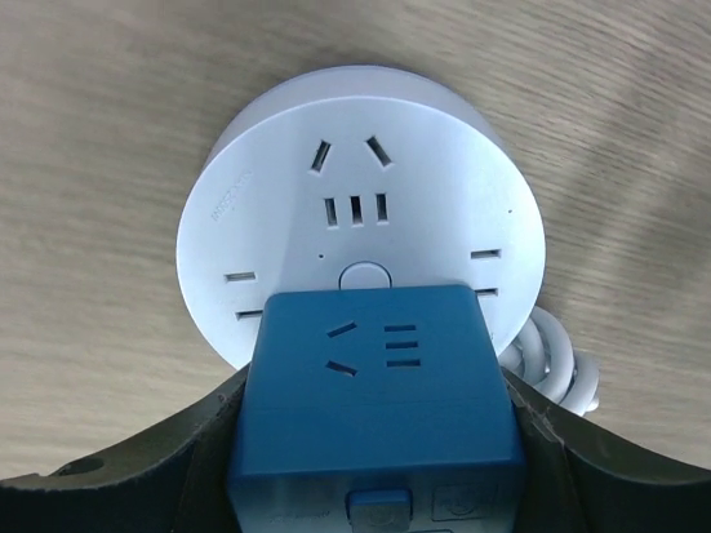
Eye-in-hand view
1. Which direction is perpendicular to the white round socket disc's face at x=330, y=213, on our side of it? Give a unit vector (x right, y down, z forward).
(0.01, 0.50, -0.87)
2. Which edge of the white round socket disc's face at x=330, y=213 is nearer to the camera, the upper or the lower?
upper
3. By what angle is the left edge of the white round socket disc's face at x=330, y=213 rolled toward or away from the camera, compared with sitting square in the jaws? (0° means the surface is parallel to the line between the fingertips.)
toward by 4°
